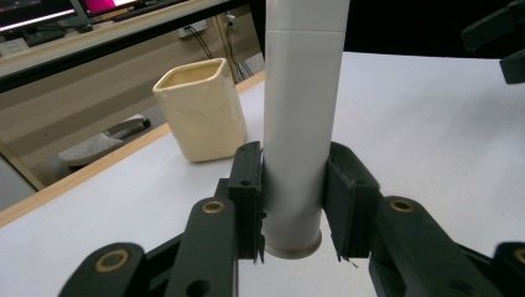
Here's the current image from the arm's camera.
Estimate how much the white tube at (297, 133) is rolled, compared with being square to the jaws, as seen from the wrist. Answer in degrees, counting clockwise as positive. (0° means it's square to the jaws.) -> 1
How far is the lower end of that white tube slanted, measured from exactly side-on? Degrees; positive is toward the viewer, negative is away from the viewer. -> -20
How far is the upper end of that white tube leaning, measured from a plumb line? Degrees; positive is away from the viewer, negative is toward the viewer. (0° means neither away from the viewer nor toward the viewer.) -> 15
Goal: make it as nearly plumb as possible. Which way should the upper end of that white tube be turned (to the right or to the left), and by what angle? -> turn it left by 14°
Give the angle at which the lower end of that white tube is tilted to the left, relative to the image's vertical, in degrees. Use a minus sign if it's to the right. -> 4
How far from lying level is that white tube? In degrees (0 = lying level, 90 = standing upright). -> 70°
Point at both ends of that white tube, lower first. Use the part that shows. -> (288, 258) and (305, 0)
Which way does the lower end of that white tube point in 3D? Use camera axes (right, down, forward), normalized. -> x=-0.02, y=0.94, z=0.34
